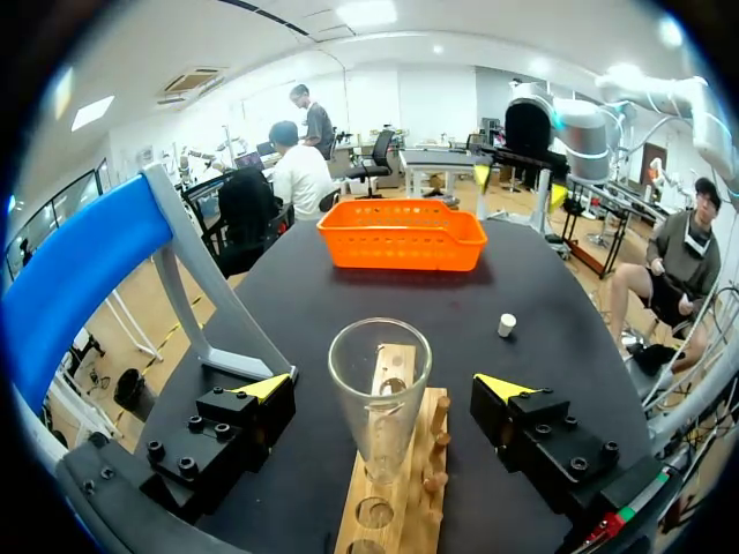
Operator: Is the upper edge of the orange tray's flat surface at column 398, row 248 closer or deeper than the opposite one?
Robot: closer
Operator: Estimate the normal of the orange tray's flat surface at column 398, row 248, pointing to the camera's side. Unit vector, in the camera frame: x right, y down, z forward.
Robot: [-0.18, 0.70, -0.70]
